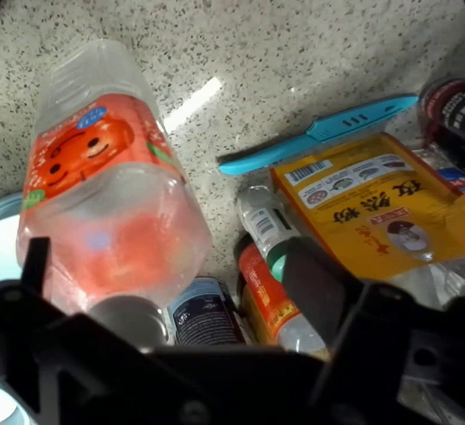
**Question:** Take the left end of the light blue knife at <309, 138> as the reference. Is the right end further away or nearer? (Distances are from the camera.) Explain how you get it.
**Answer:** Ends: right <417, 94>; left <222, 175>
Axis, left to right (right, down, forward): (0.92, -0.38, 0.12)
Result: Further away.

